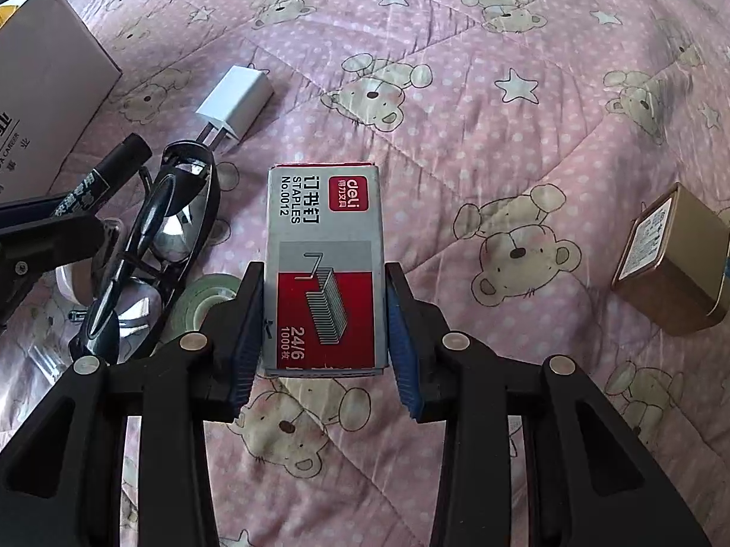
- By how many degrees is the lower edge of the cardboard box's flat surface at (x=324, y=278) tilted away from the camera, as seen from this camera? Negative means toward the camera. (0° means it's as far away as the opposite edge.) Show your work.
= Normal (right, down, forward): (0.08, -0.20, -0.98)
Result: -11
